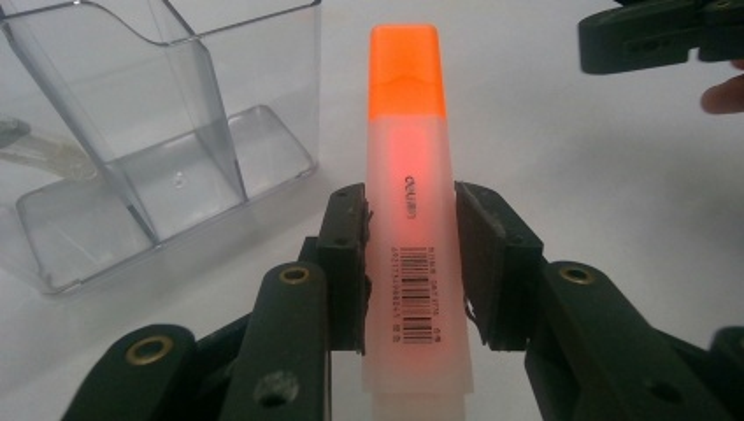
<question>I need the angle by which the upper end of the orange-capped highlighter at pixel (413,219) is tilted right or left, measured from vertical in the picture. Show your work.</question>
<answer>Ends: upper (405,23); lower (420,420)
Result: Left by 2°</answer>
